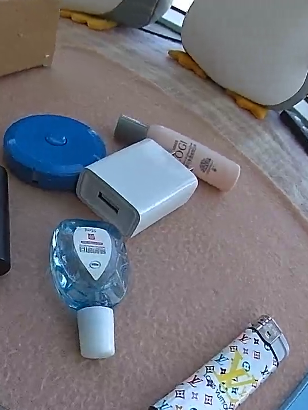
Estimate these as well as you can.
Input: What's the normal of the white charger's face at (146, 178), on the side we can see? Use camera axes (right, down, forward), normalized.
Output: x=0.39, y=-0.59, z=-0.71
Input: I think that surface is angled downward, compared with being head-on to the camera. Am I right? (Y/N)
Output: N
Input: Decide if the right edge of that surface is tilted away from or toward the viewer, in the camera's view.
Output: Away from the viewer
